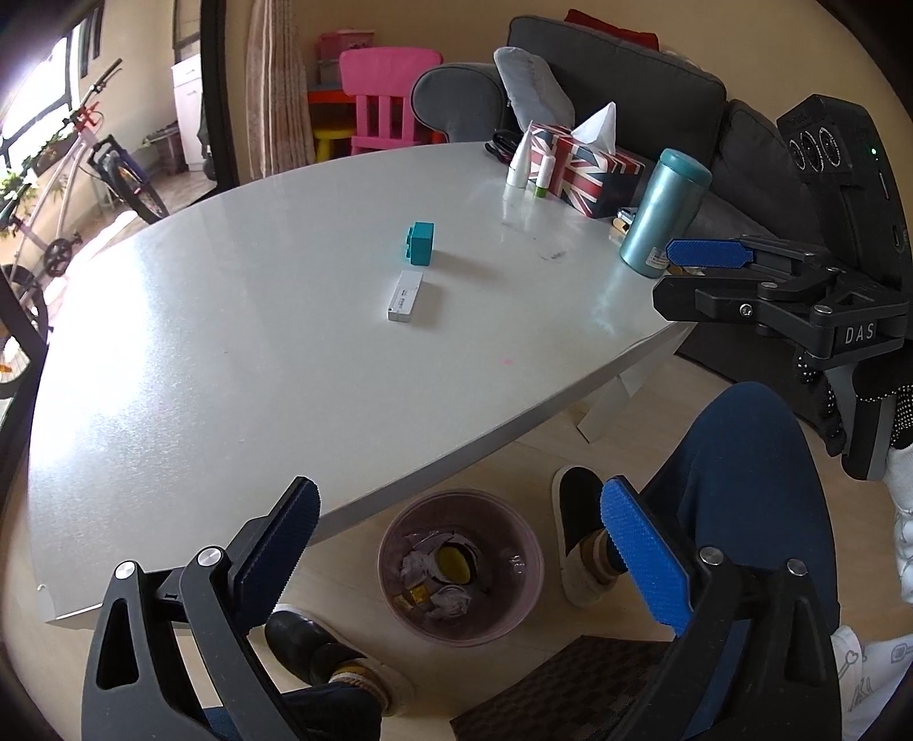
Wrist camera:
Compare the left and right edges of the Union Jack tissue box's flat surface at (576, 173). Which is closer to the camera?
right
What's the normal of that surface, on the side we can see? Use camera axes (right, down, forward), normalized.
x=-0.81, y=0.41, z=-0.42
